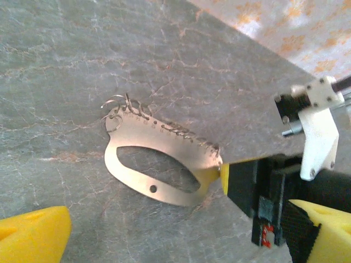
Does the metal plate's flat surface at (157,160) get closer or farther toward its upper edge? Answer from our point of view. farther
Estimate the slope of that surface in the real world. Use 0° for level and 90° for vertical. 1 degree
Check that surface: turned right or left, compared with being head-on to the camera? right
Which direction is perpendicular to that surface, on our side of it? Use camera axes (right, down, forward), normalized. x=0.52, y=-0.31, z=-0.79
